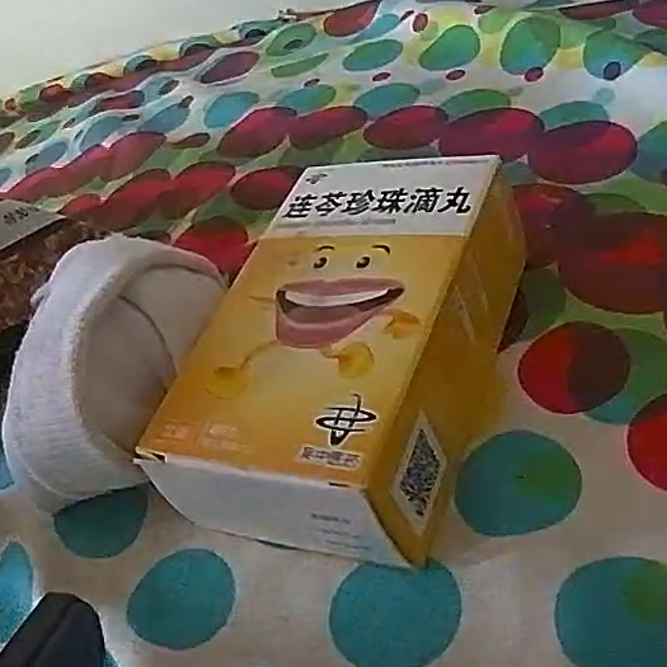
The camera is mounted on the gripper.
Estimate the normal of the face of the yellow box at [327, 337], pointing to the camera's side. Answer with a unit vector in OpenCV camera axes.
x=-0.35, y=-0.66, z=-0.66
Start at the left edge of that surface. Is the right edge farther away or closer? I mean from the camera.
Closer
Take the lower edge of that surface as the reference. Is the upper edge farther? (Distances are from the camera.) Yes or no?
Yes
